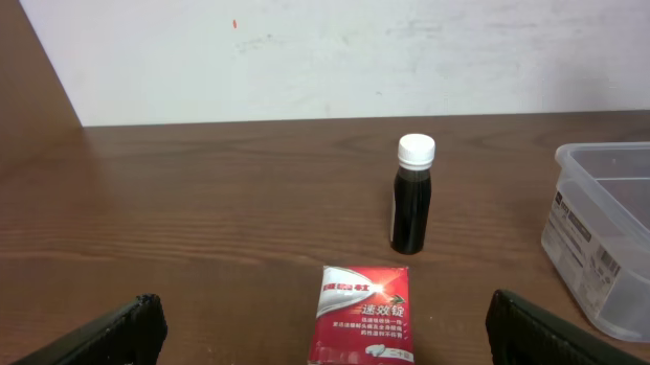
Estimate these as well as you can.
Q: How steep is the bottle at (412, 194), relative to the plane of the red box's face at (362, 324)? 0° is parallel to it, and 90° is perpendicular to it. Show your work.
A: Ends: upper (421, 134); lower (402, 253)
Axis, lower to upper (right, down, forward): [-0.01, -0.85, -0.52]
Other normal: [-0.07, -0.82, -0.57]
Result: 85 degrees
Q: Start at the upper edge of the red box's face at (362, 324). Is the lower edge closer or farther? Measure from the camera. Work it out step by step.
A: Normal (right, down, forward): [-0.07, -0.82, -0.57]
Result: Closer
